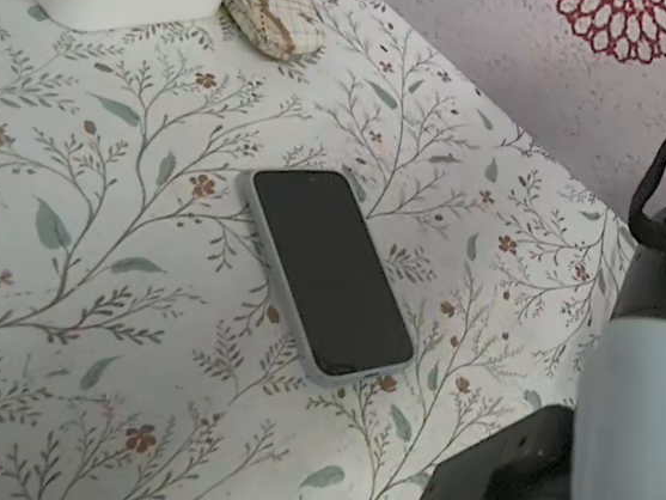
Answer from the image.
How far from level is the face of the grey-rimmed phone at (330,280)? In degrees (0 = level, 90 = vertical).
1°
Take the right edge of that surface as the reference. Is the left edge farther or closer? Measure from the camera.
closer
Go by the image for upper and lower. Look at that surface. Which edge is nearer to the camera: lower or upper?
the lower edge
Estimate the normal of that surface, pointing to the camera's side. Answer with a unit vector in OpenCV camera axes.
(0.40, -0.56, -0.72)
